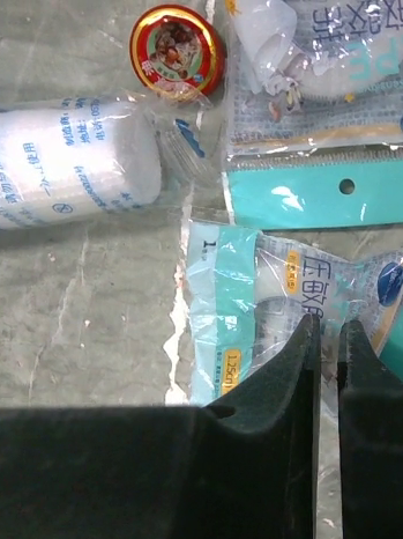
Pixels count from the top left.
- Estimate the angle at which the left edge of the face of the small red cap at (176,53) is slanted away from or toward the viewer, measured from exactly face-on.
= 17° away.
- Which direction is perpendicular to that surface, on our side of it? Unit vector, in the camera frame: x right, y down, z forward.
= (-0.26, 0.29, -0.92)
